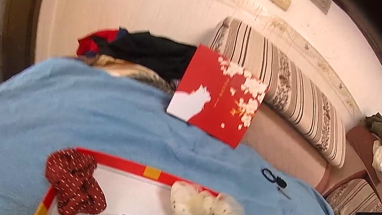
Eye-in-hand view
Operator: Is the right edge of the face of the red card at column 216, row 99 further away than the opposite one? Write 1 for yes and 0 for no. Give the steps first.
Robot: Normal (right, down, forward): x=0.11, y=0.04, z=-0.99
Result: 1
